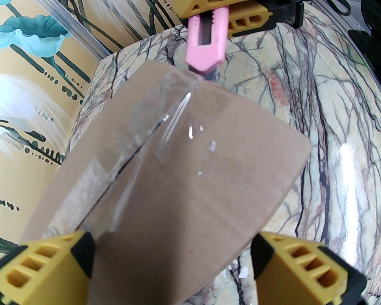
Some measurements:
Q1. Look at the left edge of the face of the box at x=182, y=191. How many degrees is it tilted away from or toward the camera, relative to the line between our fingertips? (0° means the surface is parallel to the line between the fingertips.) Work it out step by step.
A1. Normal (right, down, forward): (-0.23, -0.33, -0.91)
Line between the fingertips: (0.99, 0.00, 0.14)
Result: 21° away from the camera

